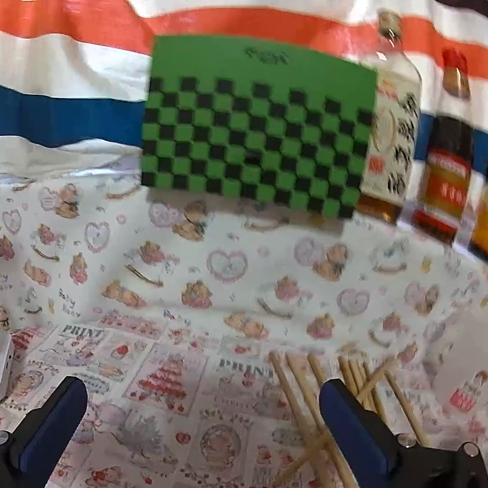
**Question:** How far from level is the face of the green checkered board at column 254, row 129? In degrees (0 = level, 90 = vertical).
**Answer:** 86 degrees

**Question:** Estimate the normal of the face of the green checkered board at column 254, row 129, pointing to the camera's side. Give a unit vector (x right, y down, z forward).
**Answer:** [-0.03, 0.35, -0.94]

